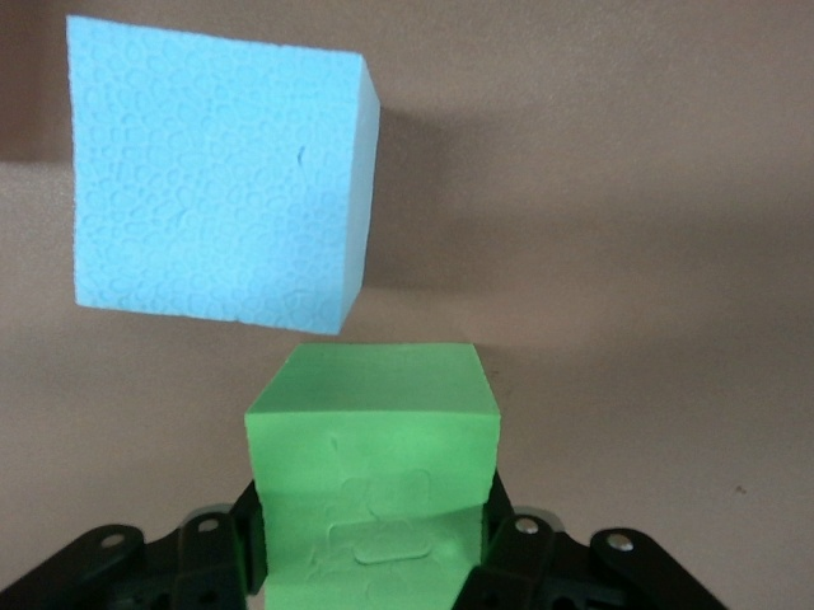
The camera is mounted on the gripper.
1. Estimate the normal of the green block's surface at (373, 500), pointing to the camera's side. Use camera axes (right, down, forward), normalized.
x=0.04, y=0.25, z=-0.97
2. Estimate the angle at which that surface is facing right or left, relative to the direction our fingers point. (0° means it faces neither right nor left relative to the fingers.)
Right by 3°
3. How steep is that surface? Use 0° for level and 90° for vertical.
3°
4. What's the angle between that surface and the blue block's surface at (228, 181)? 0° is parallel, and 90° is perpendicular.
2°
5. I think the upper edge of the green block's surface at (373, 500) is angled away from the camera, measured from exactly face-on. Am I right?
No
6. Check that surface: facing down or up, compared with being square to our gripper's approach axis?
Down
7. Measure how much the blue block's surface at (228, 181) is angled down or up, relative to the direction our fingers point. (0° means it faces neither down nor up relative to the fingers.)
Down by 8°
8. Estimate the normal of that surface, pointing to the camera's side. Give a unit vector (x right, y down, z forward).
x=0.01, y=0.21, z=-0.98
